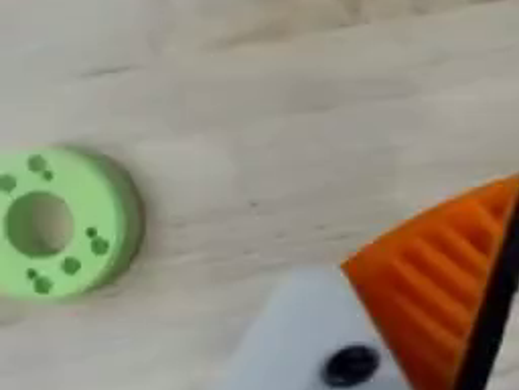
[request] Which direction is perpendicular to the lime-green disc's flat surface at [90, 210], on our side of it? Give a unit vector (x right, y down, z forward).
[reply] [-0.41, 0.03, -0.91]
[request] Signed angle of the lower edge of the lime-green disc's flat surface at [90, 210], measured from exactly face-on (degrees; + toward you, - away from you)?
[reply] -3
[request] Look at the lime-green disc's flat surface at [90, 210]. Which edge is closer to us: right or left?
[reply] The right edge
